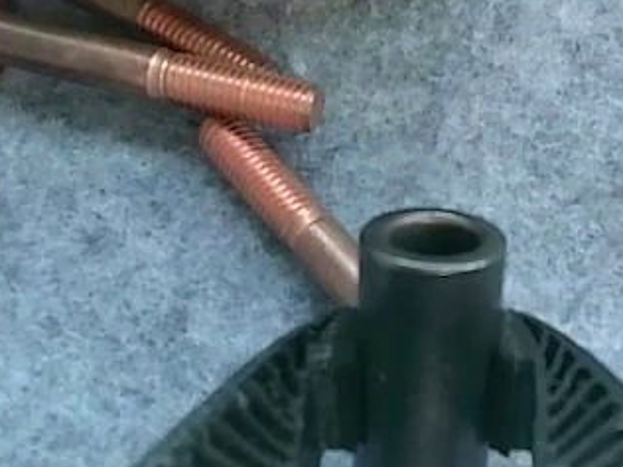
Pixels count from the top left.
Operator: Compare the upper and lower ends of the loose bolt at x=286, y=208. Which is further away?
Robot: The upper end
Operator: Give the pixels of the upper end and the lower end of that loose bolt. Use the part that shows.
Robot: x=207, y=118 and x=363, y=295
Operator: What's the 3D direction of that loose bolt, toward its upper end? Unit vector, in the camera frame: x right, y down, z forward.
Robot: x=-0.62, y=-0.72, z=0.33
